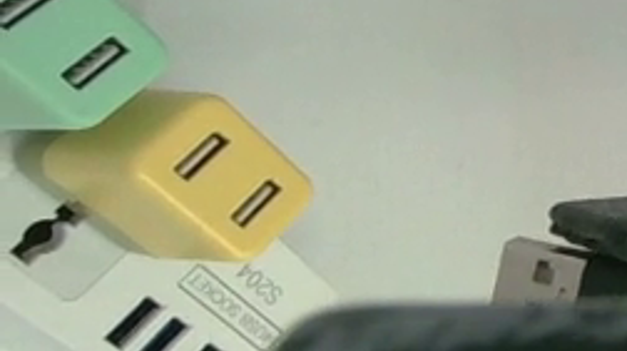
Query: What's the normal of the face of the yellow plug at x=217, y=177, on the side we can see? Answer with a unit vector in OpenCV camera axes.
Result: x=0.54, y=0.08, z=-0.84
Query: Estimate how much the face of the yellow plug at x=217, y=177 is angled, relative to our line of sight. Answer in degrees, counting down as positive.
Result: 6
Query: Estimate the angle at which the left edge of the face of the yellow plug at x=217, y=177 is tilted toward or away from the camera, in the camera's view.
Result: 29° toward the camera
